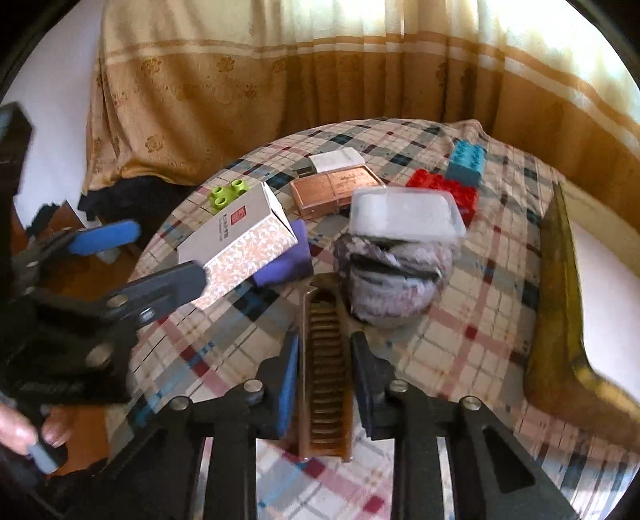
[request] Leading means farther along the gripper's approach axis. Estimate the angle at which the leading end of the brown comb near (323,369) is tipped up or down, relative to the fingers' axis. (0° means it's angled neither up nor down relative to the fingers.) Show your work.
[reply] Ends: upper (321,274); lower (326,462)
Axis, lower to upper (right, down, forward): x=-0.02, y=-0.75, z=0.66
Fingers: x=0.01, y=-0.19, z=0.98
Result: 38° up.
